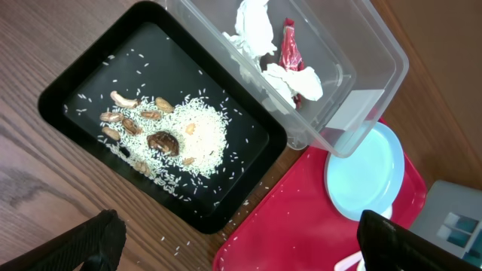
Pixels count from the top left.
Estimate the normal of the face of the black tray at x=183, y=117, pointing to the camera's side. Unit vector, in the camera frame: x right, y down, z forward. x=0.34, y=0.06, z=-0.94
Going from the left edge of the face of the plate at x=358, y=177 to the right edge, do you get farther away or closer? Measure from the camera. farther away
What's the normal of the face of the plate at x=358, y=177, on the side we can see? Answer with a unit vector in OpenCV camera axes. x=0.33, y=0.07, z=-0.94
